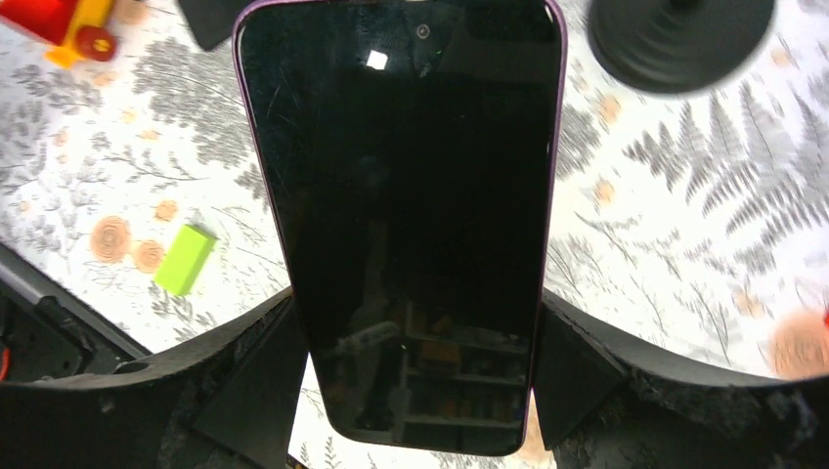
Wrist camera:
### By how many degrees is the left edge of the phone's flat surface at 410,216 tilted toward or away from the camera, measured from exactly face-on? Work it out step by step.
Normal (right, down, forward): (-0.12, 0.51, -0.85)
Result: away by 9°

